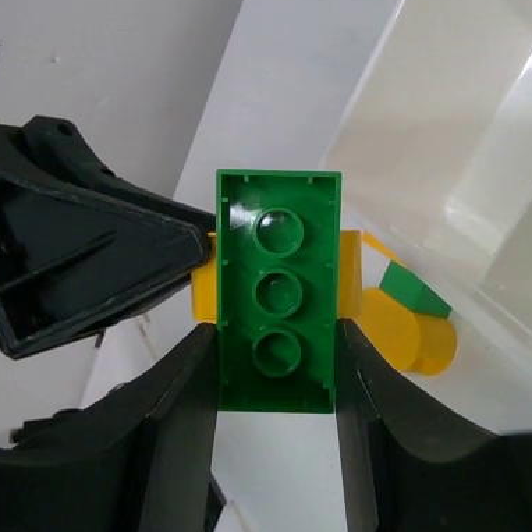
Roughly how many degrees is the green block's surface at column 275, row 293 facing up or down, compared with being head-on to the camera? Down by 6°.
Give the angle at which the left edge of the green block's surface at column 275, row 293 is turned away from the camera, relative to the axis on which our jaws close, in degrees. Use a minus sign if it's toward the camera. 1
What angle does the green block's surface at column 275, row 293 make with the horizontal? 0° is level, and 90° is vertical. 55°.
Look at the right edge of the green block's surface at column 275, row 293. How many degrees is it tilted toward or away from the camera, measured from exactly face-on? Toward by 4°.
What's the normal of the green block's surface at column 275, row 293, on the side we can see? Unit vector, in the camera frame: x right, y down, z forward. [-0.08, 0.06, -1.00]
